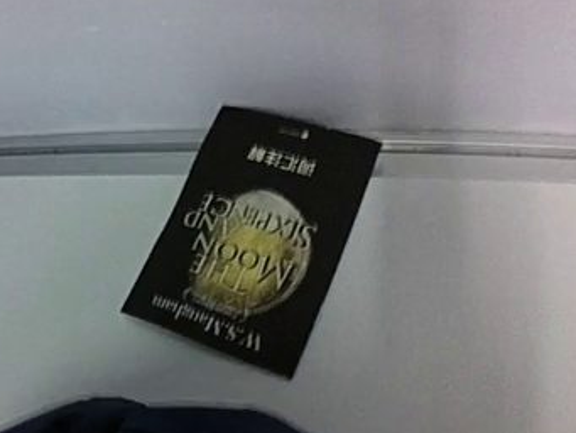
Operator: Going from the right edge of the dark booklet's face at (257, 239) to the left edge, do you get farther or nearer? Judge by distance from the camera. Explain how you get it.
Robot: Normal (right, down, forward): x=-0.11, y=-0.45, z=-0.88
Result: farther
